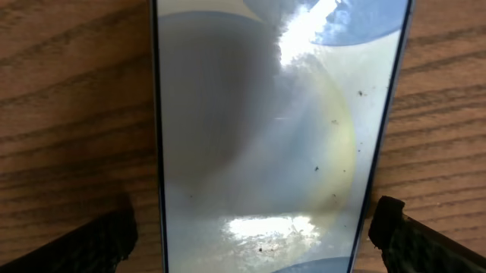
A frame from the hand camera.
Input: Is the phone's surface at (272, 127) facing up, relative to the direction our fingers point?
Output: Yes
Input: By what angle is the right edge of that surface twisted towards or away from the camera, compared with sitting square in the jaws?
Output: Away by 3 deg
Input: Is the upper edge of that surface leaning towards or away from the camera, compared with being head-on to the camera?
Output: Towards
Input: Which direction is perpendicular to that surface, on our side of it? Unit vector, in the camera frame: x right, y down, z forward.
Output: [0.04, 0.29, -0.96]
